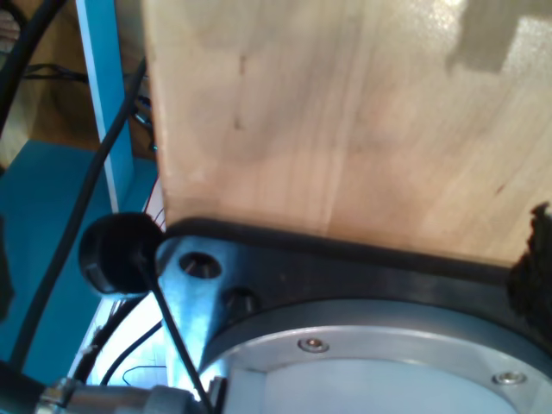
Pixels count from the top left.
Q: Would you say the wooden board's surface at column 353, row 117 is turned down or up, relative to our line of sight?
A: Down
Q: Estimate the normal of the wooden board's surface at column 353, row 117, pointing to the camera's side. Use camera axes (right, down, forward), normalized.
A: x=-0.13, y=0.70, z=-0.70
